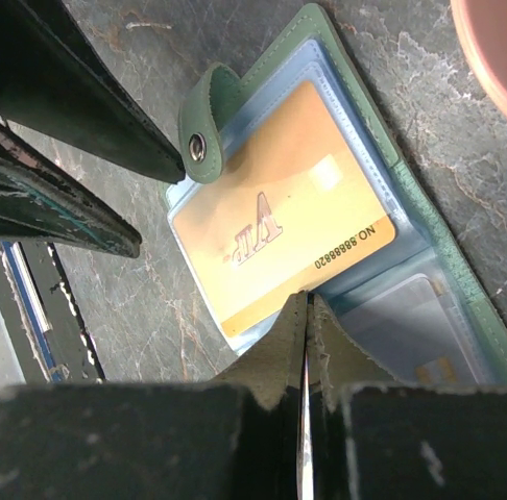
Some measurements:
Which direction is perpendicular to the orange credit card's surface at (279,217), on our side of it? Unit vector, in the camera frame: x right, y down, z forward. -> [-0.69, 0.14, -0.70]
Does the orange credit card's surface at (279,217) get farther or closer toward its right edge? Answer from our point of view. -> Closer
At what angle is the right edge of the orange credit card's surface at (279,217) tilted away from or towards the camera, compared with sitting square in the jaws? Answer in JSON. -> {"direction": "towards", "degrees": 37}
